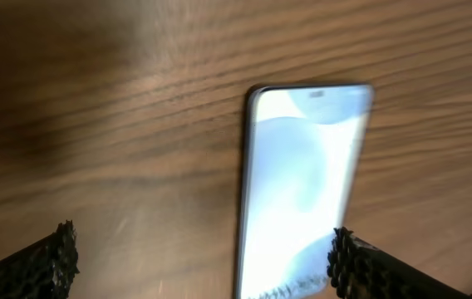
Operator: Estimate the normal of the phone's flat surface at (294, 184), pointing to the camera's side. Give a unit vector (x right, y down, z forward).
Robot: [0.40, 0.40, -0.83]
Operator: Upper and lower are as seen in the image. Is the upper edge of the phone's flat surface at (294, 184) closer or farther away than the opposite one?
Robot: closer
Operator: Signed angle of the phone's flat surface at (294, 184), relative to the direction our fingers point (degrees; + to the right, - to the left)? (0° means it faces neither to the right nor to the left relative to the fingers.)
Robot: 18
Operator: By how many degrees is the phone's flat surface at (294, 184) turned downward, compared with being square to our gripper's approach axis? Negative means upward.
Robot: -2
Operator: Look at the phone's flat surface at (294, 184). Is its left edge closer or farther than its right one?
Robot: closer
